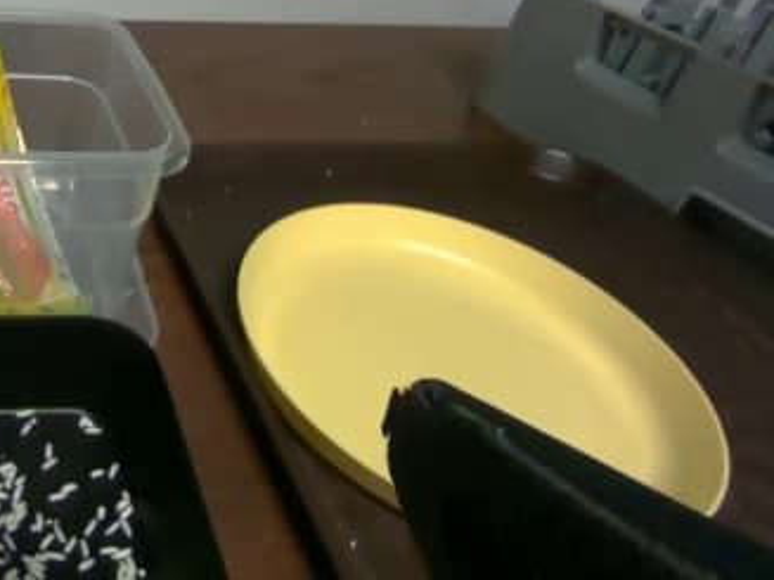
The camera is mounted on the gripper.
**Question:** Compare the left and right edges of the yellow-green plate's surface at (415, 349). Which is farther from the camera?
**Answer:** right

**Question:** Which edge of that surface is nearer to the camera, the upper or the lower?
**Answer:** lower

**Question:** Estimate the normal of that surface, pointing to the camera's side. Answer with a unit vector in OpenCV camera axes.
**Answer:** (0.34, -0.74, -0.58)

